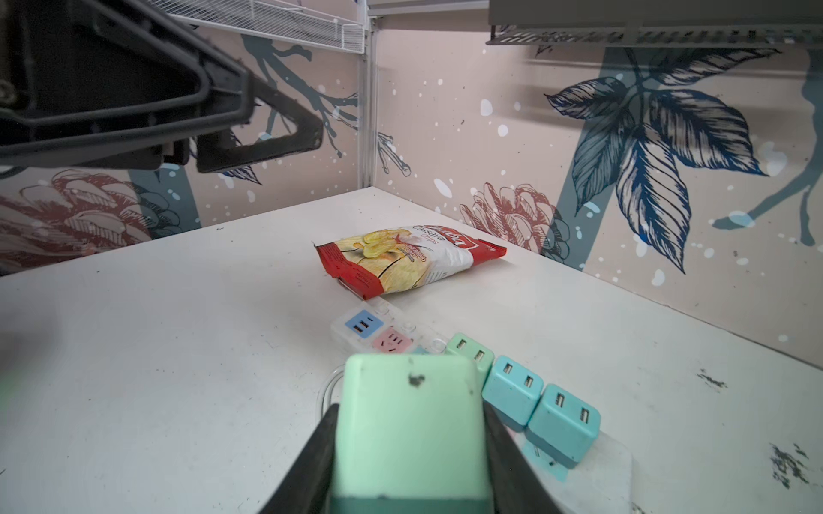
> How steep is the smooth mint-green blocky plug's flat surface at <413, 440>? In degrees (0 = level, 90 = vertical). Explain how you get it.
Normal (right, down, forward): x=-0.02, y=-0.54, z=-0.84
Up: x=0.09, y=-0.86, z=-0.49
Result: 28°
